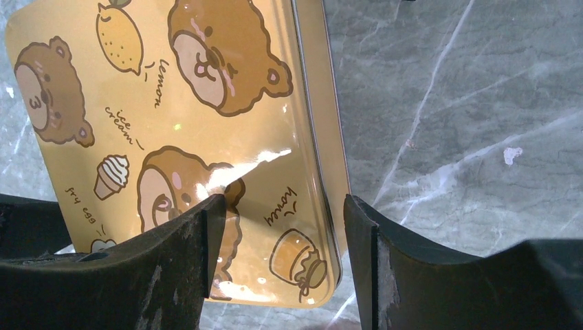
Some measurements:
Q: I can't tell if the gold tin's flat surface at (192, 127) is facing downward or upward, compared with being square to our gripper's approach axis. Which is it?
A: Upward
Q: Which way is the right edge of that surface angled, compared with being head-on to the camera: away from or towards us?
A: Towards us
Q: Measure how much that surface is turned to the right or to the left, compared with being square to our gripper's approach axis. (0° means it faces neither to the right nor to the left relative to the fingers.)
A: 23 degrees to the left
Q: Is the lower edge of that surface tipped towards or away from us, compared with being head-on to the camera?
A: Away from us
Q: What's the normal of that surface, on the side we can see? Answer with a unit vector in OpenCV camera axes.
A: [-0.36, 0.28, -0.89]
